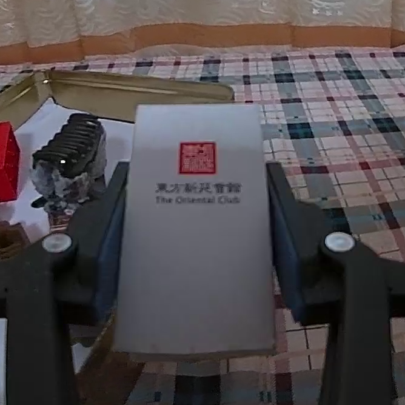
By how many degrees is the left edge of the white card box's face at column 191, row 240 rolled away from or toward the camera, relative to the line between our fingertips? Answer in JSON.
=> {"direction": "away", "degrees": 1}
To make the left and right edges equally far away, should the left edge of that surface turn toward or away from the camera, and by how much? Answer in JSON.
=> {"turn": "toward", "degrees": 1}
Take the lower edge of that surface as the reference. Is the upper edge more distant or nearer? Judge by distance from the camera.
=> More distant.
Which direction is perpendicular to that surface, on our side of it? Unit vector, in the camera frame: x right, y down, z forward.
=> (0.01, -0.33, -0.94)
